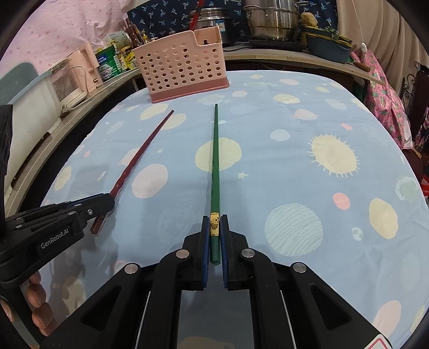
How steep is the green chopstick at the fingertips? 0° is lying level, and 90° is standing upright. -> 3 degrees
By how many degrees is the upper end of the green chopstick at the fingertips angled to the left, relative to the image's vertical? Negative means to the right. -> -1
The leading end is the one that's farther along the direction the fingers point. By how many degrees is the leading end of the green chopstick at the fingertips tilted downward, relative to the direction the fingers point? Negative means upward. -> -33
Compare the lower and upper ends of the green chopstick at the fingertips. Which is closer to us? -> lower
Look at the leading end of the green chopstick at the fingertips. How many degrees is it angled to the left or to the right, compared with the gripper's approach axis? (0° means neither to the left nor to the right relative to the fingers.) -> 1 degree right
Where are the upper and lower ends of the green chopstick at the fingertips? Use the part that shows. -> <216, 104> and <214, 265>
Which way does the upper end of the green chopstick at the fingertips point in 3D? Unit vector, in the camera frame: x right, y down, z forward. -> (0.01, -0.72, 0.70)
